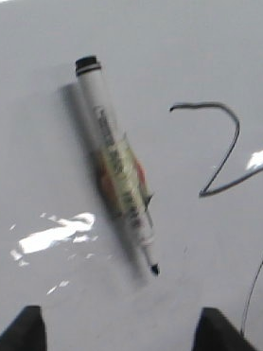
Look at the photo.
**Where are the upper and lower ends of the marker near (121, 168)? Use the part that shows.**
(84, 57) and (156, 275)

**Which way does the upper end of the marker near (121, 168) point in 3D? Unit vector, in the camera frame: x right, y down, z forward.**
[-0.31, -0.94, -0.13]

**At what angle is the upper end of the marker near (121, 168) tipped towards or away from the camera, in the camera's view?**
Towards by 7 deg.

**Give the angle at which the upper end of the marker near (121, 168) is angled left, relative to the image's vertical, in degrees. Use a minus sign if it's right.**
18

